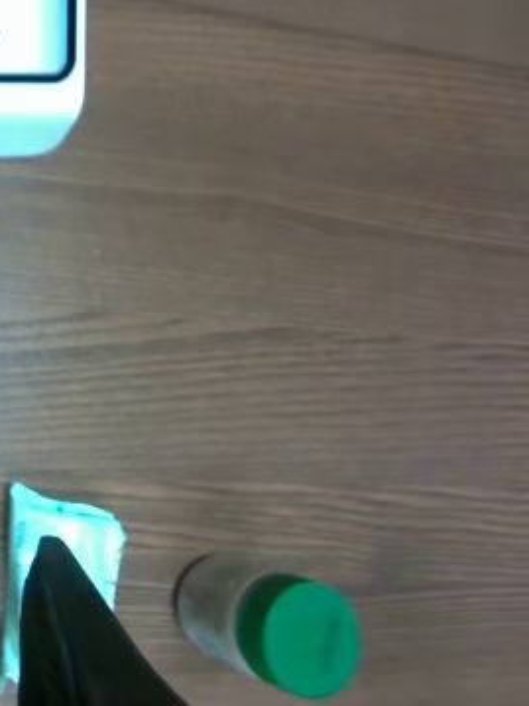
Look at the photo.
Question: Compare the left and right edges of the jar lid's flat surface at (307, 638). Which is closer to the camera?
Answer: left

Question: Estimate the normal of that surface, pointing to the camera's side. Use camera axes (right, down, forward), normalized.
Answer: (0.66, -0.12, -0.74)

